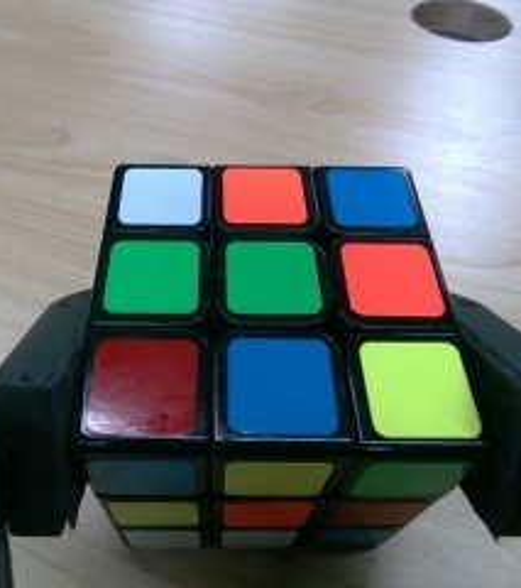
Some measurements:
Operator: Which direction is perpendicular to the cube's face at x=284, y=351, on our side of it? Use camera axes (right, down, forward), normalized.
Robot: [0.10, -0.55, -0.83]
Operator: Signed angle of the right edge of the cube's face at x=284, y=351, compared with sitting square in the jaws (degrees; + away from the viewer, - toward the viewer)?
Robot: 1
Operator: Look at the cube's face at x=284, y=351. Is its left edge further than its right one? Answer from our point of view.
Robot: No.
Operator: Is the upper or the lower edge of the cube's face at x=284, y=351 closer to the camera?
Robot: The lower edge.
